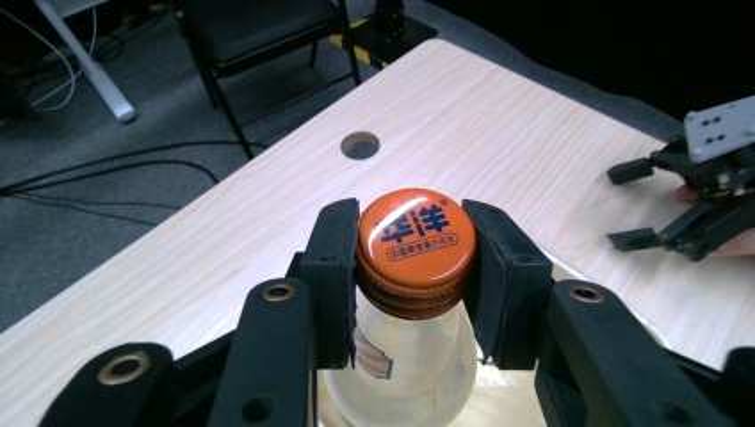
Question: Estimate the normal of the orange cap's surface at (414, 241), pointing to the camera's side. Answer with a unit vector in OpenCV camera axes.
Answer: (-0.03, -0.65, -0.76)

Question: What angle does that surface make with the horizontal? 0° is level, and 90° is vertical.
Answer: 8°.

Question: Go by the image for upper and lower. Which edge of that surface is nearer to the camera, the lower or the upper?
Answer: The lower edge.

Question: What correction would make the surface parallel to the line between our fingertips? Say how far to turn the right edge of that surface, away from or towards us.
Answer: Turn it 2° away from us.

